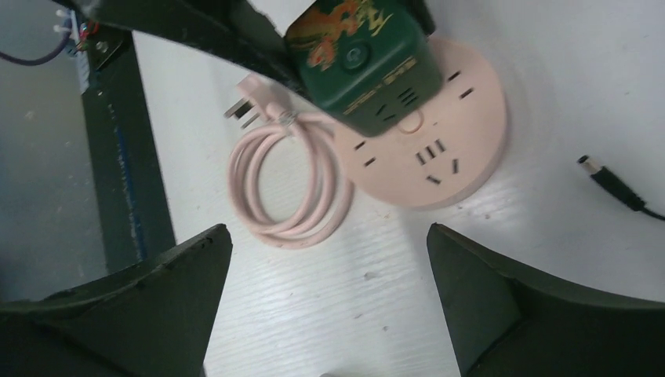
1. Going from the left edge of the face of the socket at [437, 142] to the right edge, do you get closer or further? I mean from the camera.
Closer.
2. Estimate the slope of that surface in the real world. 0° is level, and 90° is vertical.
3°.
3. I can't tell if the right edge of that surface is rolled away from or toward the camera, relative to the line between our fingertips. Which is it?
Toward.
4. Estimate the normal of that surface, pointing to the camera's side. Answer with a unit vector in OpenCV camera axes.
x=-0.46, y=-0.04, z=-0.89
